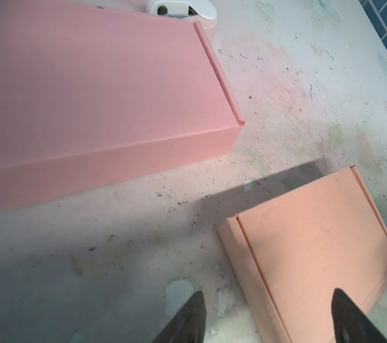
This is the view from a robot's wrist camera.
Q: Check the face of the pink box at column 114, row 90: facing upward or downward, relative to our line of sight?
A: upward
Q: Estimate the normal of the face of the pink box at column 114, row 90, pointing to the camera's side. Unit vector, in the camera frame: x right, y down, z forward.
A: (0.15, -0.39, -0.91)
